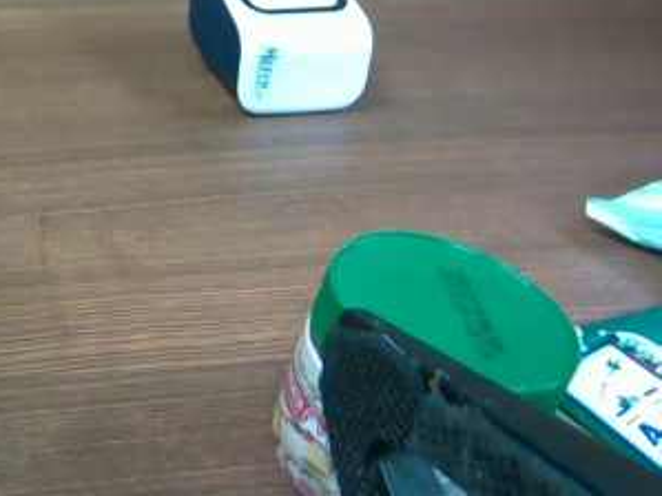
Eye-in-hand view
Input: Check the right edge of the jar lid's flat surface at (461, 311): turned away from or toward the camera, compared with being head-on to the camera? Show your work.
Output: Normal (right, down, forward): (0.26, -0.74, -0.62)
Result: Away from the camera.
